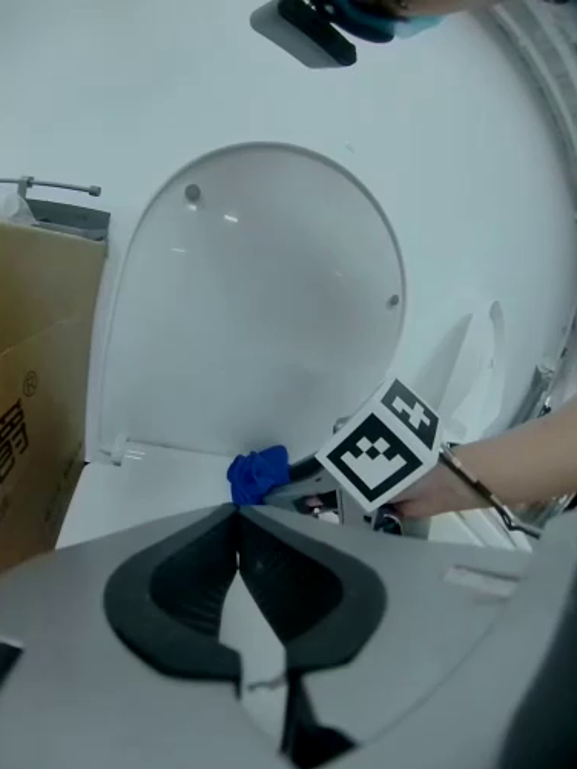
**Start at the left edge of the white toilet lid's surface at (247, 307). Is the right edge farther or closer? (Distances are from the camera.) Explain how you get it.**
Normal (right, down, forward): [0.41, 0.39, -0.82]
Result: Farther.

